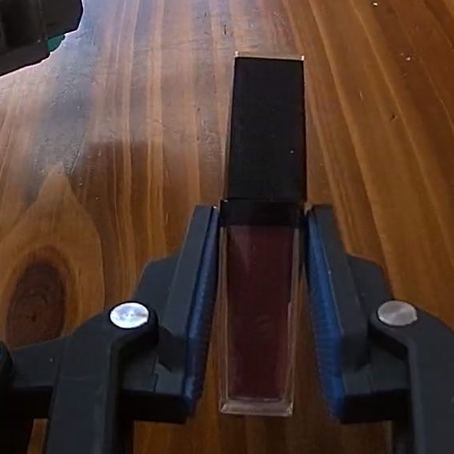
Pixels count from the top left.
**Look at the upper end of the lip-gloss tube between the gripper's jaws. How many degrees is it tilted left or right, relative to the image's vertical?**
4° right

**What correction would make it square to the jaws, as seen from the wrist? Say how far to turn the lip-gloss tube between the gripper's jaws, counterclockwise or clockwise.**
turn it 5° counterclockwise

